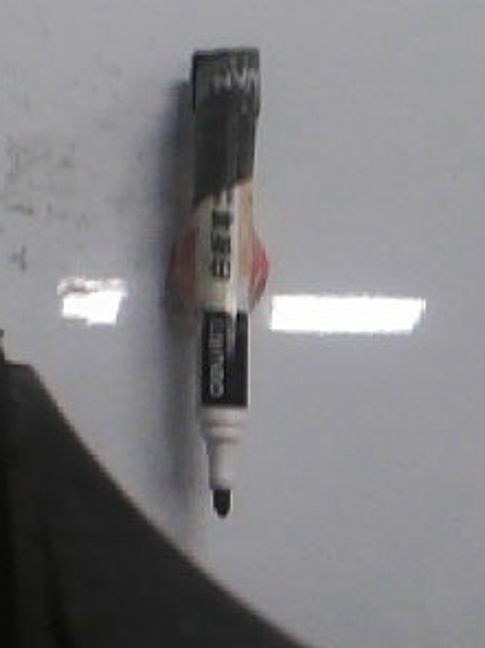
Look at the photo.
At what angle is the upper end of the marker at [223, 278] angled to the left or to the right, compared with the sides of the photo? 0°
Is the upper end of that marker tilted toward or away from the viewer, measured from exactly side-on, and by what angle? 5° away
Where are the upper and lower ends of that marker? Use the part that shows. [225, 50] and [223, 515]
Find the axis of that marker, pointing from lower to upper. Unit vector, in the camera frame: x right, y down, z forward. x=0.02, y=-1.00, z=0.04
